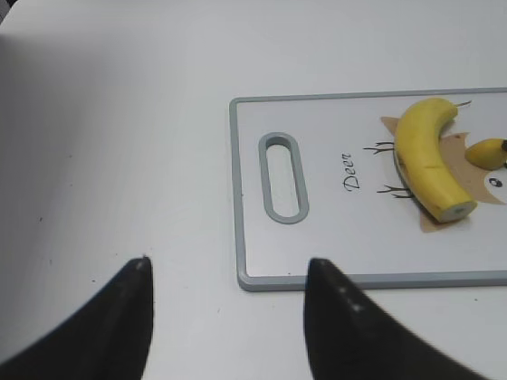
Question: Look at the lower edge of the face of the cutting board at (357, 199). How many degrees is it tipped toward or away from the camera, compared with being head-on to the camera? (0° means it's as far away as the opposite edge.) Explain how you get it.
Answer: Normal (right, down, forward): [0.03, -0.60, -0.80]
Result: 37° toward

